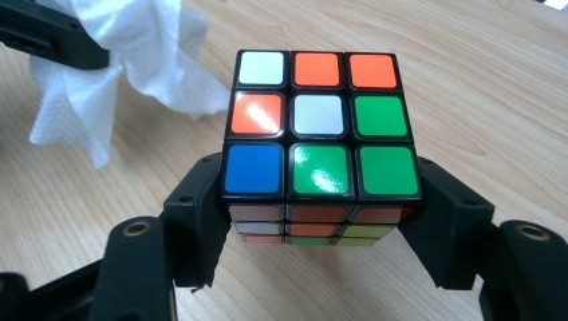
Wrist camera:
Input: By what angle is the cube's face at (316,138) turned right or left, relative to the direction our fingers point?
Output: left by 2 degrees
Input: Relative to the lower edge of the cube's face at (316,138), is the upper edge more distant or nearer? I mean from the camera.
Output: more distant
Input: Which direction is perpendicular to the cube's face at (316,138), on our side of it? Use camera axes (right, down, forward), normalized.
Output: (-0.02, -0.45, -0.89)
